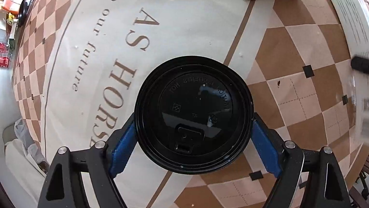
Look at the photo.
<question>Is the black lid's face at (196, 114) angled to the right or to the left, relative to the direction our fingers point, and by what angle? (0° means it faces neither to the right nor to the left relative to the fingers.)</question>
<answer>2° to the left.</answer>
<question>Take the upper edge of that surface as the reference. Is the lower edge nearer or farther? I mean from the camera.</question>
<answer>Farther.</answer>
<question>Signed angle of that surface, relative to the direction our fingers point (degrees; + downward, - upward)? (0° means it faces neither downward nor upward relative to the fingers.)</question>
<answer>-23</answer>
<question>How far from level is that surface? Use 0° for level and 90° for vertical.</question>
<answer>6°.</answer>
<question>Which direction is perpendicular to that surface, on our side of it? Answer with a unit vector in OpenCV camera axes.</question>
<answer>[-0.09, 0.08, -0.99]</answer>
